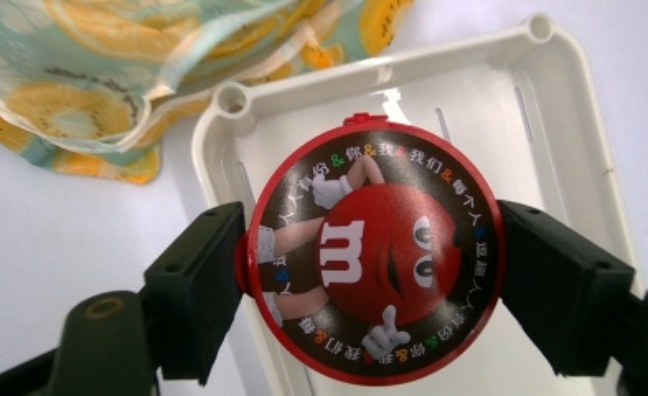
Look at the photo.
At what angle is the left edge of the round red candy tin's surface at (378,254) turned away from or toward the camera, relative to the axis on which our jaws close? toward by 1°
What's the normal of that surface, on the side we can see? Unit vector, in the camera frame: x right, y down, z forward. x=-0.01, y=0.00, z=-1.00
